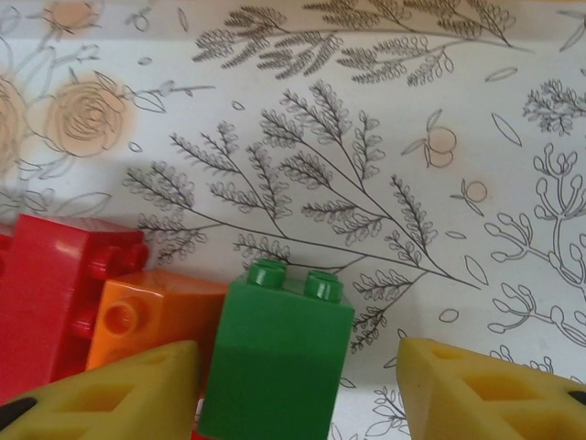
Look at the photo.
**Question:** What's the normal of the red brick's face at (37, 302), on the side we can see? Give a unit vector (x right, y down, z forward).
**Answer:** [-0.04, -0.04, -1.00]

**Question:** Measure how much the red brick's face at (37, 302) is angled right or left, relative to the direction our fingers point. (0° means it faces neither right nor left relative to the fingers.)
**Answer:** 2 deg left.

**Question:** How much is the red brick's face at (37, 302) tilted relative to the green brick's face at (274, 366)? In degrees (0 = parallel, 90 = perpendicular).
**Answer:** 1 deg.

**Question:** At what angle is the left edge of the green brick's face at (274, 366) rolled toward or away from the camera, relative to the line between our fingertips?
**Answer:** 1 deg away from the camera.

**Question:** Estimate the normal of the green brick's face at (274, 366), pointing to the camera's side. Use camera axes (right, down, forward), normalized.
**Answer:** [-0.03, -0.05, -1.00]

